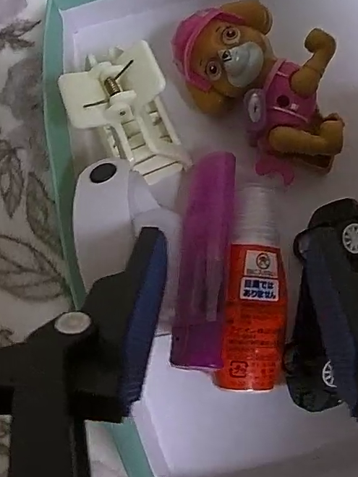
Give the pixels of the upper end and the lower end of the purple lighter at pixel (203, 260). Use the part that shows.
(214, 151) and (193, 369)
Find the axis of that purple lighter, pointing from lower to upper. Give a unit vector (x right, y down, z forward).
(0.12, -0.93, 0.34)
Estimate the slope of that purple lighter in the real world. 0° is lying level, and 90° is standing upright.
12°
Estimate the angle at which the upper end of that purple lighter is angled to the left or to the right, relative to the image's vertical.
right by 6°
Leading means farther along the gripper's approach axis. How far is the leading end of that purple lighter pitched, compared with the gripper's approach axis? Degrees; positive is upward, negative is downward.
40
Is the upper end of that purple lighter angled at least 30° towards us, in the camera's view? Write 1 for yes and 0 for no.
0
